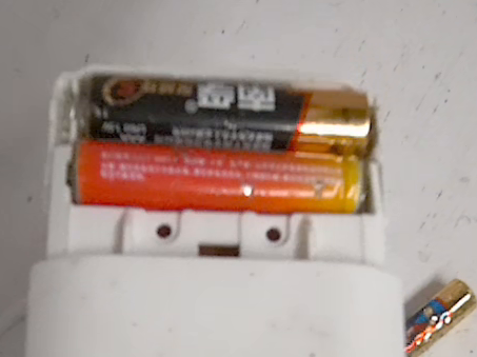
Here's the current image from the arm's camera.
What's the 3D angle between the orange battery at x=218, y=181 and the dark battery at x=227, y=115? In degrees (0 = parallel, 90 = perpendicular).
3°
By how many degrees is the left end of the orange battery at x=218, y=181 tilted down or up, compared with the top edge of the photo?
4° up
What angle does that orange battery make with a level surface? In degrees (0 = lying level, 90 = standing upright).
8°
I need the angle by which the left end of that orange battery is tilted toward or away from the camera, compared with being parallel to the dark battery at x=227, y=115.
2° toward the camera
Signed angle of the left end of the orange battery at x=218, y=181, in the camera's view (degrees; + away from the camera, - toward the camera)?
-7
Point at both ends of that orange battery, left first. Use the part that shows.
x=73, y=171 and x=363, y=190
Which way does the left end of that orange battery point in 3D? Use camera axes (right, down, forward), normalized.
x=-0.99, y=-0.06, z=-0.15
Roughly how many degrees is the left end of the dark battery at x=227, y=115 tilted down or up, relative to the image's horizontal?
3° up
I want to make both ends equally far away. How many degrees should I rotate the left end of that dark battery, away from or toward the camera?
turn it 5° away from the camera
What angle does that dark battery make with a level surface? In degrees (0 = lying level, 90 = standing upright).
5°
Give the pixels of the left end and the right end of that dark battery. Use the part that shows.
x=80, y=108 and x=375, y=123
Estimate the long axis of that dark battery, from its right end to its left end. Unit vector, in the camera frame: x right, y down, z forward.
x=-0.99, y=-0.04, z=-0.11
